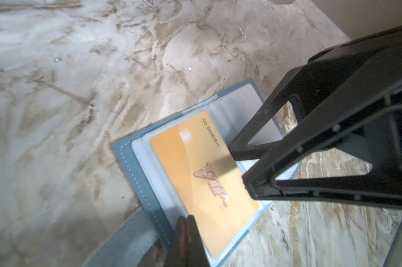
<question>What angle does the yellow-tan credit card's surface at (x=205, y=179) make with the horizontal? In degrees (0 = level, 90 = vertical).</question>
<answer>2 degrees</answer>
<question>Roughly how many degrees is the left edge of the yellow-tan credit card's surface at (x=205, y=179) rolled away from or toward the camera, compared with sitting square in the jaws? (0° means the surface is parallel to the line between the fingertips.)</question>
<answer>19 degrees toward</answer>
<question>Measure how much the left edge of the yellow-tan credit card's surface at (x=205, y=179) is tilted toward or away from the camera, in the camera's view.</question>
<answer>27 degrees toward</answer>
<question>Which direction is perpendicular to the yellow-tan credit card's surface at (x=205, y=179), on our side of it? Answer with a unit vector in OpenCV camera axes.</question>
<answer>(0.43, -0.31, -0.85)</answer>
